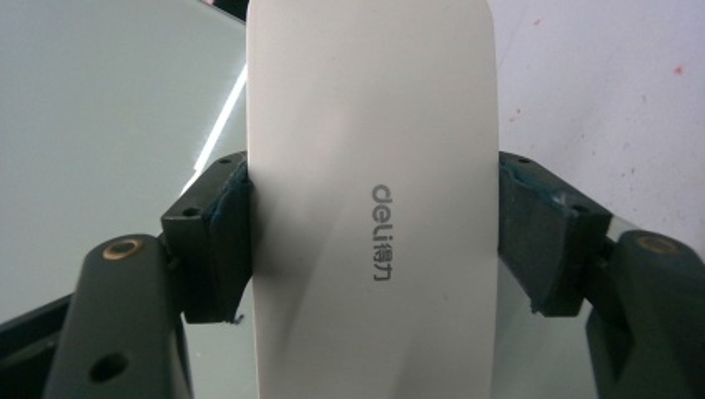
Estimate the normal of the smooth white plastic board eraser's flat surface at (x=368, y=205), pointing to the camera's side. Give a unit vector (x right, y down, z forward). (0.03, 0.05, -1.00)
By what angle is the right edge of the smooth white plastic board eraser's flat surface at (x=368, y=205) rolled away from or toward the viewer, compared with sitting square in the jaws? 2 degrees away from the viewer
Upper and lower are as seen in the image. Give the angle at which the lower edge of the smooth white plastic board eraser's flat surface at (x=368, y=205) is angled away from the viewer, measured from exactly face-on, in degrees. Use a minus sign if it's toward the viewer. 4
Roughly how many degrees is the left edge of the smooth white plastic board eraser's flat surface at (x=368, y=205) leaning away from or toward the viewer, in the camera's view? 4 degrees toward the viewer
